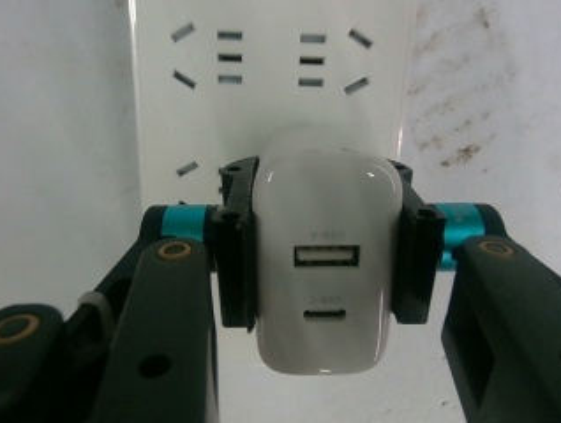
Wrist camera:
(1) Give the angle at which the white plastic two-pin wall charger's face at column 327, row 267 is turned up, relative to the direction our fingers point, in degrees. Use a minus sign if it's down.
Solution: -1
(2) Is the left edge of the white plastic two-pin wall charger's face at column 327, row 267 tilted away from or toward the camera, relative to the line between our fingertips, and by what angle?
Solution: 1° away
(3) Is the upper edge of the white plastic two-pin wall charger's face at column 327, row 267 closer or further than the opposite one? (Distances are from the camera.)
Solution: closer
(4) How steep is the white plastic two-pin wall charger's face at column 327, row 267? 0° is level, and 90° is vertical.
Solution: 2°
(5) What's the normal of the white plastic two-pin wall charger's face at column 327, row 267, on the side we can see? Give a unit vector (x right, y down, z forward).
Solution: (-0.02, 0.32, -0.95)
